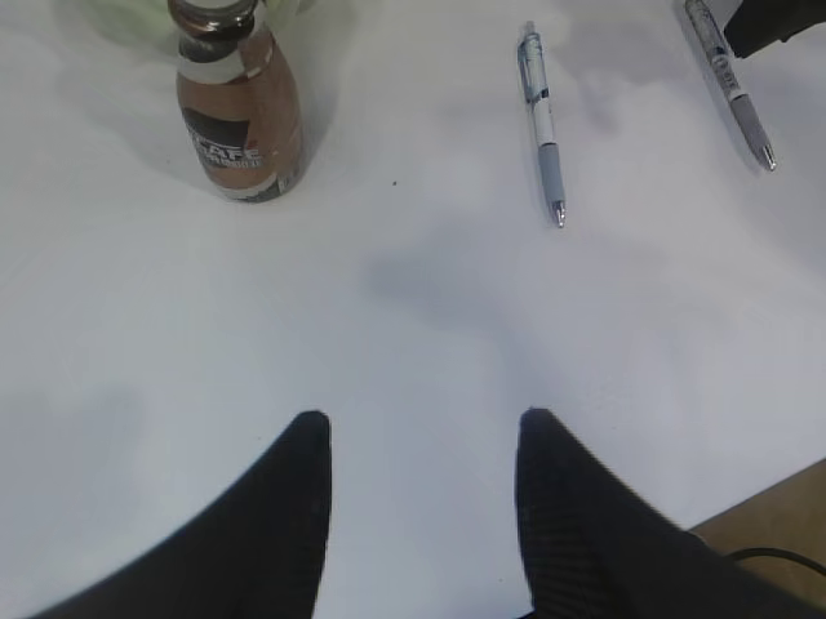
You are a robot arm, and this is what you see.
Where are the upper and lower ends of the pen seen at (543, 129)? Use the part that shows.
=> (524, 23) and (561, 227)
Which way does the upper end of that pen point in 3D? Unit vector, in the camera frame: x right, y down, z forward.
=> (-0.10, -0.96, 0.27)
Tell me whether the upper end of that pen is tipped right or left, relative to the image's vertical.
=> left
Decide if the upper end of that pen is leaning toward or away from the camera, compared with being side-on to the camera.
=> away from the camera
